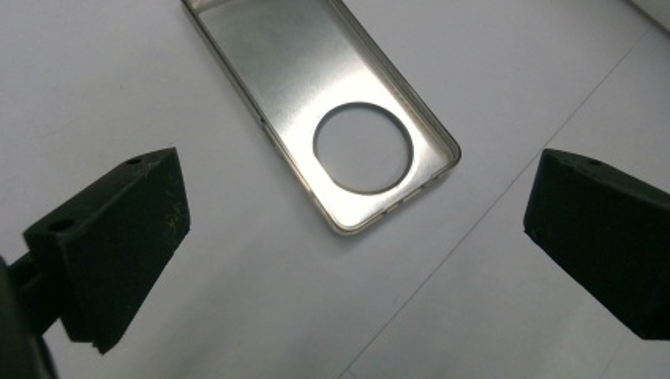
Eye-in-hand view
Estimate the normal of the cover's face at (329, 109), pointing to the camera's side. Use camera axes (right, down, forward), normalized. (0.15, -0.28, -0.95)
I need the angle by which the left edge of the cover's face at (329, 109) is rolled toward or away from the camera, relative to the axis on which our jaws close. 9 deg toward the camera
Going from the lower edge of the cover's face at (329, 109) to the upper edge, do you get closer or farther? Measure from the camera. Farther
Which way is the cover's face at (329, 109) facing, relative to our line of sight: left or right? Right
